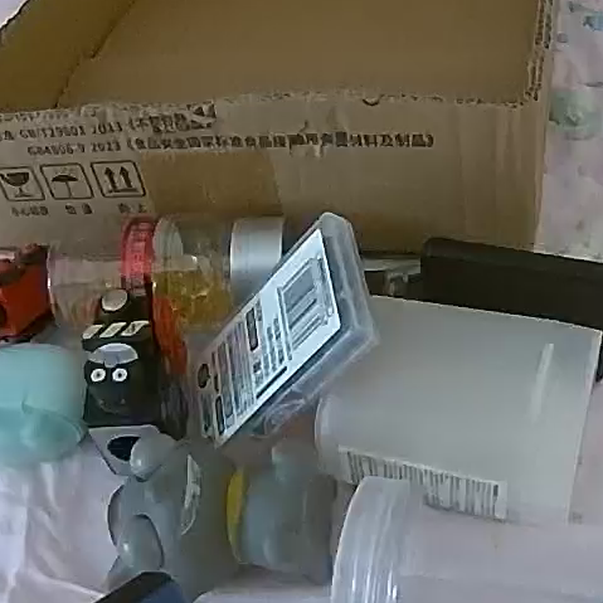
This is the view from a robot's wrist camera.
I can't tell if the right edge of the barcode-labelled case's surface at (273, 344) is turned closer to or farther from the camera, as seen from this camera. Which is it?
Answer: Closer to the camera.
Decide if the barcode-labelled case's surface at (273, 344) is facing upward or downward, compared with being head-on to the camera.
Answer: Upward.
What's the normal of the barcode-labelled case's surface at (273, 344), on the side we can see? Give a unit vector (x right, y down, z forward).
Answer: [-0.79, -0.34, -0.52]
